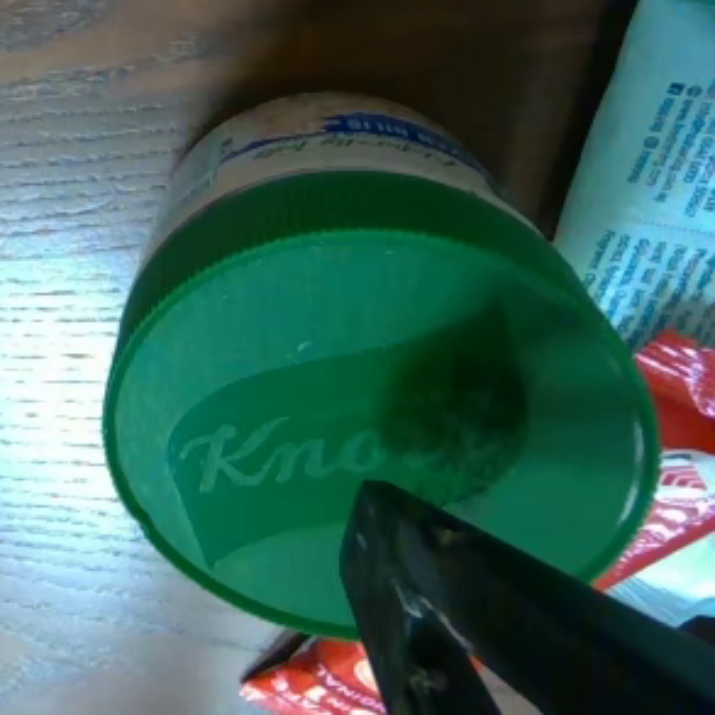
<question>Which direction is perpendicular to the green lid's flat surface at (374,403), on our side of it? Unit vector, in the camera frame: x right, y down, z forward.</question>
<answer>(0.09, 0.45, -0.89)</answer>
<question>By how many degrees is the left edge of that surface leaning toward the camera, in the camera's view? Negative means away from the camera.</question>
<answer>7</answer>
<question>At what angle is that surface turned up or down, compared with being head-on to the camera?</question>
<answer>30 deg down.</answer>
